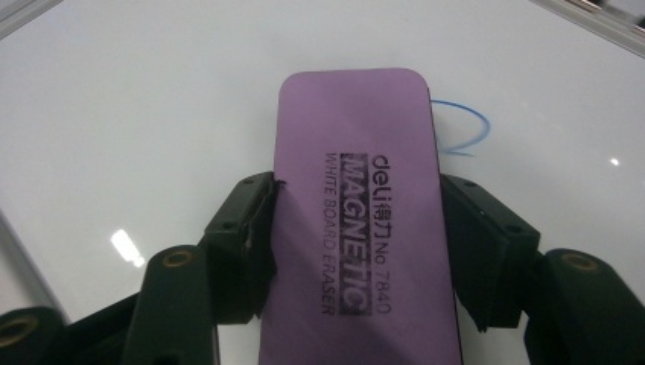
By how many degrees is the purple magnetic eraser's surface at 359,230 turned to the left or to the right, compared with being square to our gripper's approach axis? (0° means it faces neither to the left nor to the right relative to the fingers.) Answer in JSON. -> {"direction": "left", "degrees": 7}
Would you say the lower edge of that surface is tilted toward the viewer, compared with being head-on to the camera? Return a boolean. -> True
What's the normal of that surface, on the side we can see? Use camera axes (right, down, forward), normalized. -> x=-0.08, y=-0.32, z=-0.94
